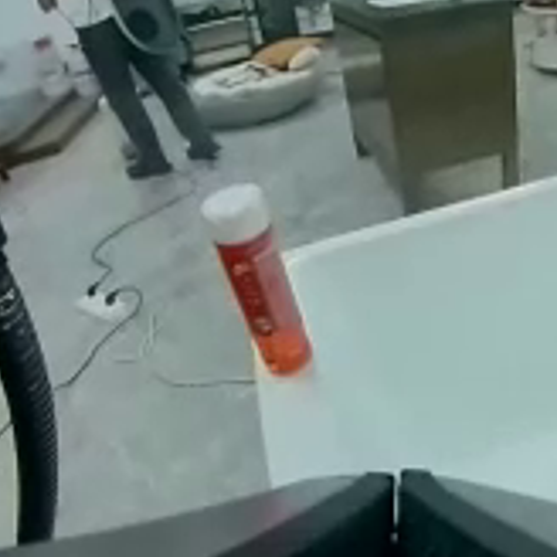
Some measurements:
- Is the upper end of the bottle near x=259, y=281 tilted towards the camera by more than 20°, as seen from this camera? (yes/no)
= Yes
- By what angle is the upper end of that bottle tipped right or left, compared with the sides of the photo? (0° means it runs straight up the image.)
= 21° left
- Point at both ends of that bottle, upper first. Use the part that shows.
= x=225, y=187 and x=296, y=374
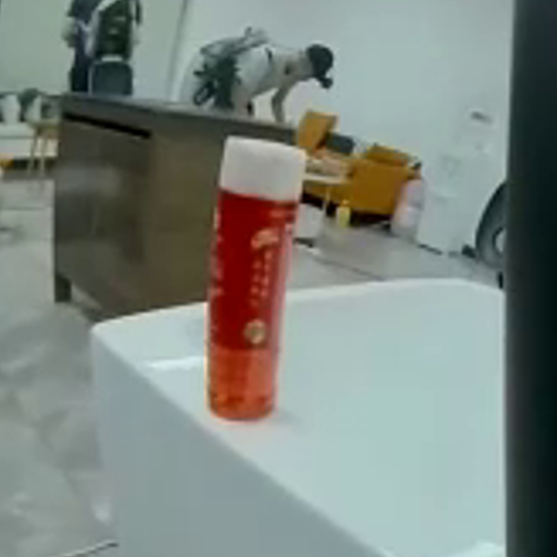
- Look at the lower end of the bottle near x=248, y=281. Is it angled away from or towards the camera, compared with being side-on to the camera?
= Away from the camera
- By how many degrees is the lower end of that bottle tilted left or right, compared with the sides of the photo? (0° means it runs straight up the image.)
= 6° left
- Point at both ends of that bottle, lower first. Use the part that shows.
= x=239, y=419 and x=269, y=141
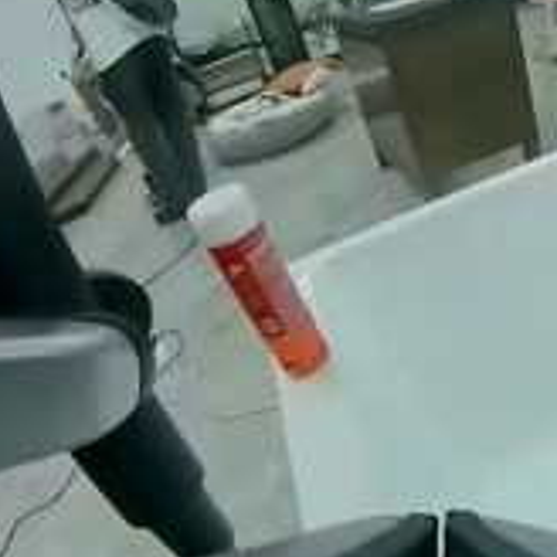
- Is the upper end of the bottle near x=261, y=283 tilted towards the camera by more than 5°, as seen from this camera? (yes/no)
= Yes
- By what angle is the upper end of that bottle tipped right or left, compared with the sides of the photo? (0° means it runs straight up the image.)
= 30° left
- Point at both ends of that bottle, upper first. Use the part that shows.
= x=210, y=190 and x=313, y=372
